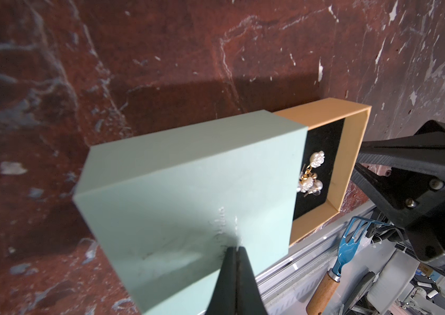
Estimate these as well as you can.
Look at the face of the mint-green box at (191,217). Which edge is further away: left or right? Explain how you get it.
Normal (right, down, forward): [0.43, 0.40, -0.81]
Result: right
